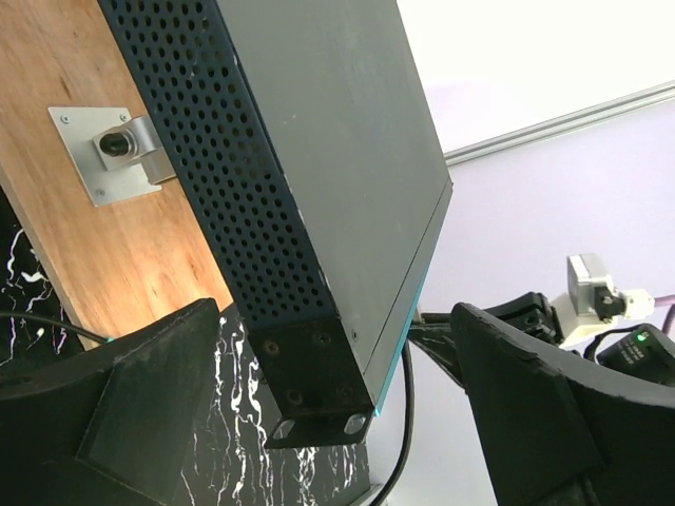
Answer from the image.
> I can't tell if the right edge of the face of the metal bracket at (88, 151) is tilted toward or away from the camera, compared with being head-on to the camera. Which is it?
away
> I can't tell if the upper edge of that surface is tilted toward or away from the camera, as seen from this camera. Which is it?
away
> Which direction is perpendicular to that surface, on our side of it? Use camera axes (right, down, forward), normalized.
[0.89, -0.25, -0.38]
